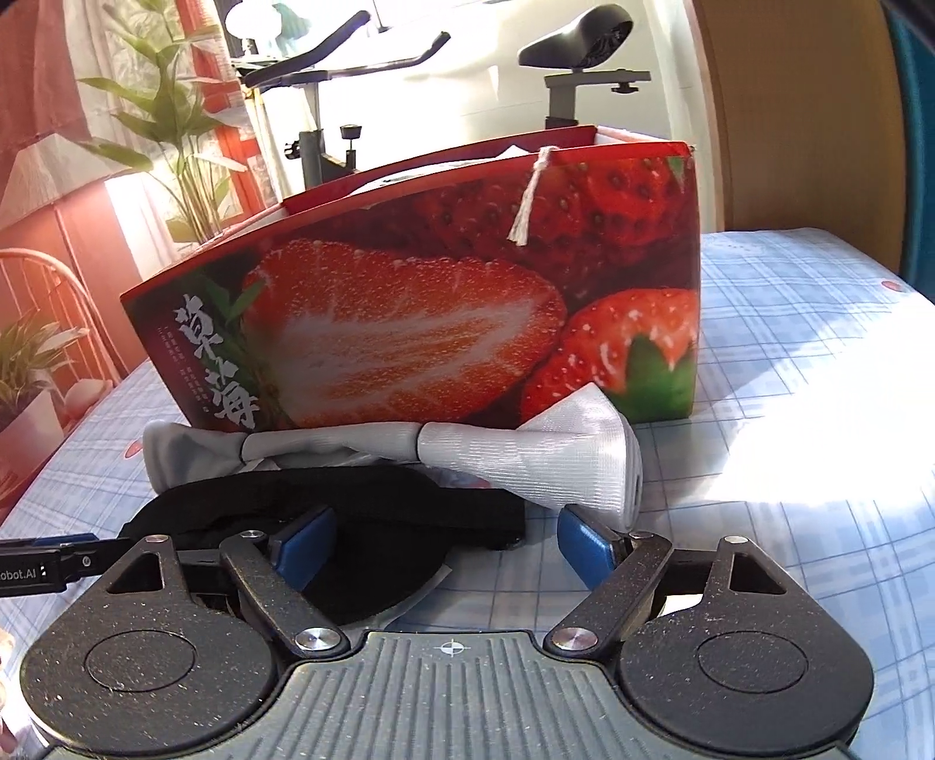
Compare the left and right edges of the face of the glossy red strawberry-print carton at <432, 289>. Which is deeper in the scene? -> Left
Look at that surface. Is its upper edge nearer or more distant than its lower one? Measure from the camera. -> Nearer
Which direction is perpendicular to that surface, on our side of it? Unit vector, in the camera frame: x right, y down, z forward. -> x=-0.14, y=0.57, z=-0.81
